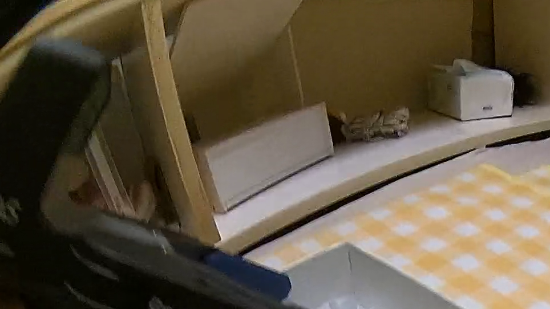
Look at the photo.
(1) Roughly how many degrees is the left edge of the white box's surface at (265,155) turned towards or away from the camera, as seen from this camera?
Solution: Towards by 33 degrees.
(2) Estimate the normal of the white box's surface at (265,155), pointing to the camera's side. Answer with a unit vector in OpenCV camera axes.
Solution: (0.56, 0.00, -0.83)
